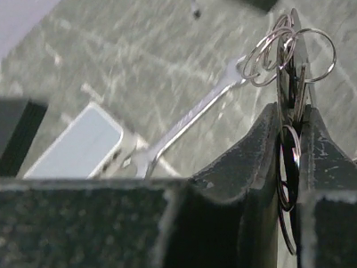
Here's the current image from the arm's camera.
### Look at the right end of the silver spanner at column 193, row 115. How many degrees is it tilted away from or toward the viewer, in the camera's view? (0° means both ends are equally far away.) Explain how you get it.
Ends: right column 248, row 62; left column 132, row 173
Axis, left to right (right, down, forward): (0.70, -0.69, -0.17)
Result: Toward the viewer by 7 degrees

